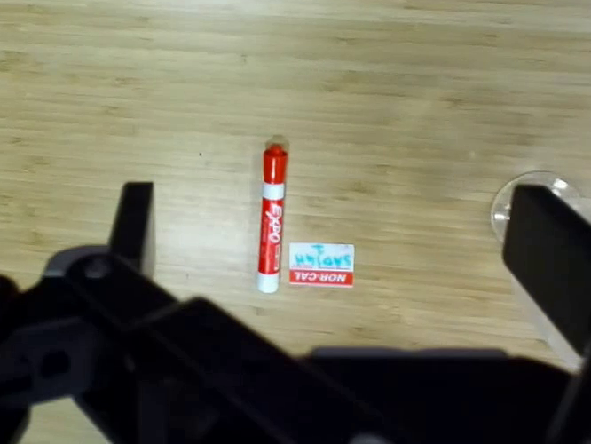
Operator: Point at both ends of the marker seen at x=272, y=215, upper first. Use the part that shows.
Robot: x=276, y=140 and x=267, y=293
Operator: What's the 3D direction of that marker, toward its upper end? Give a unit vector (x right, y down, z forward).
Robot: (0.07, -0.92, -0.39)
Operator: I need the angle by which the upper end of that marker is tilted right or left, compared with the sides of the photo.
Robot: right by 3 degrees
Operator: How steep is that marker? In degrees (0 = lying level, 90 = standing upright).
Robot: 2 degrees
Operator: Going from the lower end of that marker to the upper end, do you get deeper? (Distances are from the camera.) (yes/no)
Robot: no
